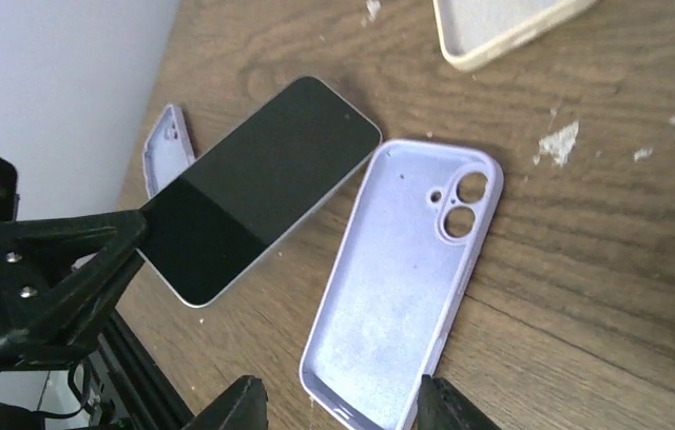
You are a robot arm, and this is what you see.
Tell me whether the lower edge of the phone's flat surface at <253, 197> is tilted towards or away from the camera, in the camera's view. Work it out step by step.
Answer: Normal (right, down, forward): x=-0.05, y=-0.39, z=-0.92
Result: Towards
